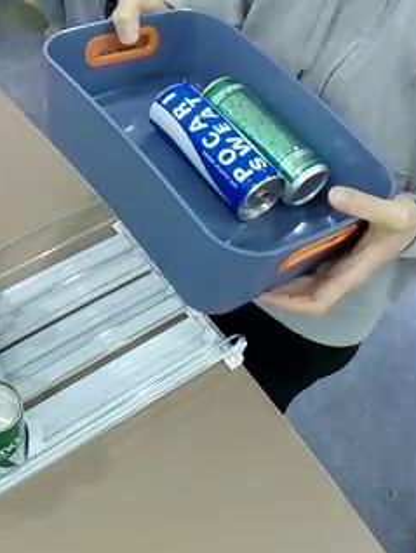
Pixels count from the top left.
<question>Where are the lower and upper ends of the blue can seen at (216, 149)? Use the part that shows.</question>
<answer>(270, 207) and (159, 94)</answer>
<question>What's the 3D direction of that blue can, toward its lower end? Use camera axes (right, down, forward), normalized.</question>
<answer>(0.60, 0.74, -0.31)</answer>
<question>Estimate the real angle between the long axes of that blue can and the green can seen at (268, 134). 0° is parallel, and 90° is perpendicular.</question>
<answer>3 deg</answer>
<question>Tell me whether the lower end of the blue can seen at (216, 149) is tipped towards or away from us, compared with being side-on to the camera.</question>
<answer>towards us</answer>
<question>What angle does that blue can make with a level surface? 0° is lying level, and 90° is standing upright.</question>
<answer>2 deg</answer>
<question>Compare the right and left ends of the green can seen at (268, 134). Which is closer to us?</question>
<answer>the right end</answer>
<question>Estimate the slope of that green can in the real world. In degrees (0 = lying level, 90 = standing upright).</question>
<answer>4 deg</answer>
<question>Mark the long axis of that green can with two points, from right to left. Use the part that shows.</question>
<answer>(322, 190) and (212, 81)</answer>
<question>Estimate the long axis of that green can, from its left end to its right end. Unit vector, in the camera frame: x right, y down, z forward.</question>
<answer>(0.62, 0.74, -0.25)</answer>
